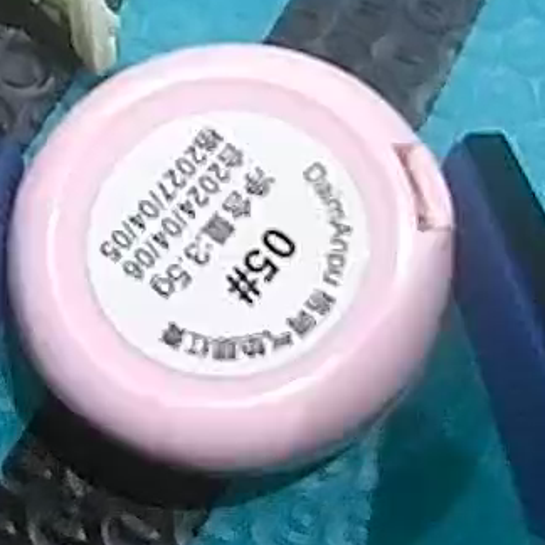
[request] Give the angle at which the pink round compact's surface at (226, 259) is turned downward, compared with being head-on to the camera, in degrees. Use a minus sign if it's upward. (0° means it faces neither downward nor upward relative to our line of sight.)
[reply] -14
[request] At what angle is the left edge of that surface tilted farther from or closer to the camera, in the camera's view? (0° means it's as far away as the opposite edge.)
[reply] Farther by 4°.
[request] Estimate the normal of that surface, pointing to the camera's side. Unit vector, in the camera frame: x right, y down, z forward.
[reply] [-0.03, -0.23, -0.97]
